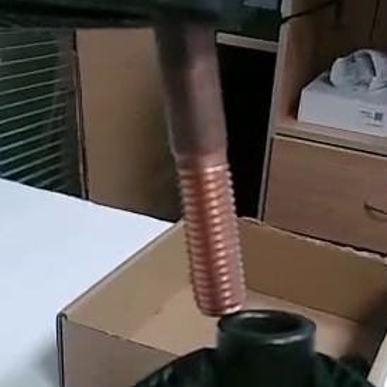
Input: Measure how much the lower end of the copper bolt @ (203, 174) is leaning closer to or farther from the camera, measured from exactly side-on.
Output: 7° farther from the camera
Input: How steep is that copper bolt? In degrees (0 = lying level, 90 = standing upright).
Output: 72°
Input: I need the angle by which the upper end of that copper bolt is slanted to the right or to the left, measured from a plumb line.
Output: 12° to the left
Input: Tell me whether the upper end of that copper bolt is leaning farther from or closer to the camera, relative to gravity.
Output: farther from the camera
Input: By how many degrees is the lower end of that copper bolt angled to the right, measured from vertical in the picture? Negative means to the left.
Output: 8
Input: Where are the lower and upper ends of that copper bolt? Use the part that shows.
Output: (222, 315) and (181, 21)
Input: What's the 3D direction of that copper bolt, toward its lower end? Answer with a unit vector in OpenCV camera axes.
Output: x=0.13, y=0.98, z=0.14
